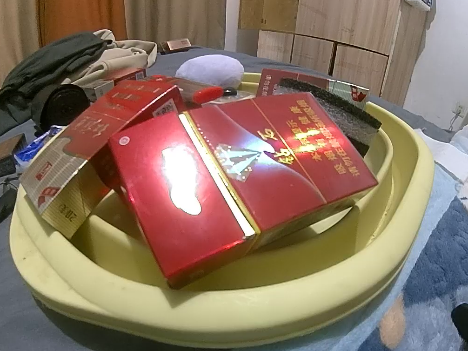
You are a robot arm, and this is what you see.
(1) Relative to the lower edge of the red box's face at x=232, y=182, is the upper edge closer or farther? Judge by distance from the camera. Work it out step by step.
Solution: Normal (right, down, forward): [0.15, -0.59, -0.79]
Result: farther
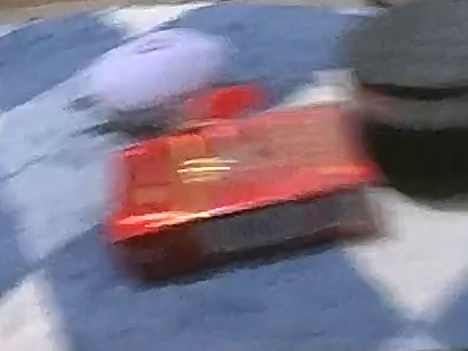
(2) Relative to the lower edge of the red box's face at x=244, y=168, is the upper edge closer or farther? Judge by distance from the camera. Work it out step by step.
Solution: Normal (right, down, forward): [-0.16, -0.75, -0.64]
Result: farther
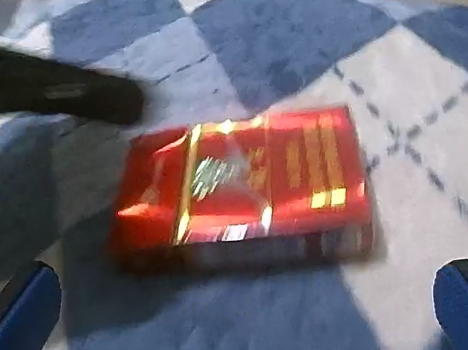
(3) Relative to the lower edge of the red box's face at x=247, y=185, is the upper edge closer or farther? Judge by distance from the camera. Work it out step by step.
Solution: Normal (right, down, forward): [-0.24, -0.61, -0.76]
Result: farther
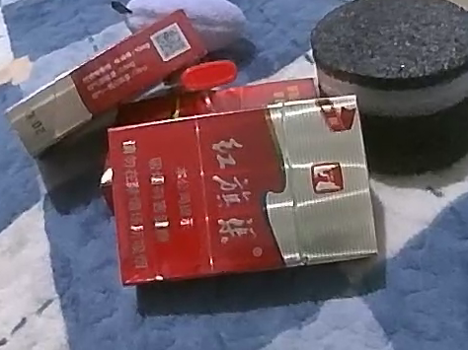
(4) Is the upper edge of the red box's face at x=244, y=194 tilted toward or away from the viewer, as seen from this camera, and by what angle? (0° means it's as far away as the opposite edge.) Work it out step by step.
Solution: Normal (right, down, forward): [-0.13, -0.13, -0.98]
Result: away by 5°
